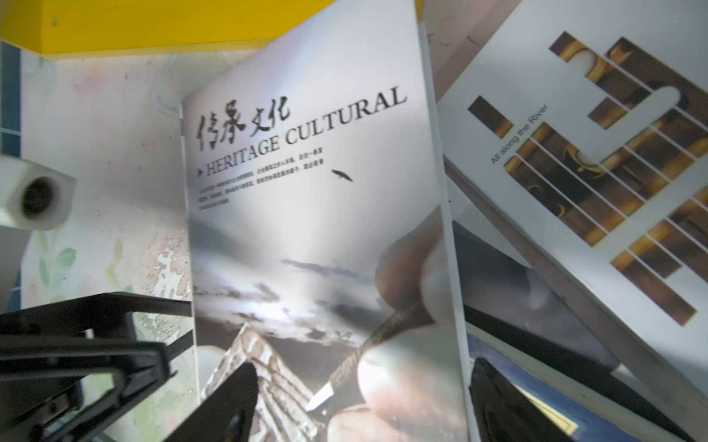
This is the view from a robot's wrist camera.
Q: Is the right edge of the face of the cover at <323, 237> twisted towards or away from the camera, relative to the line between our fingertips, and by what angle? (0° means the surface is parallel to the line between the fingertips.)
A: 26 deg towards
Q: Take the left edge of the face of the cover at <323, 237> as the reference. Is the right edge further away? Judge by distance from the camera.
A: No
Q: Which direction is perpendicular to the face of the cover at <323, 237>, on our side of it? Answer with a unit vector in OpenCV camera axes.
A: [-0.45, -0.02, -0.89]
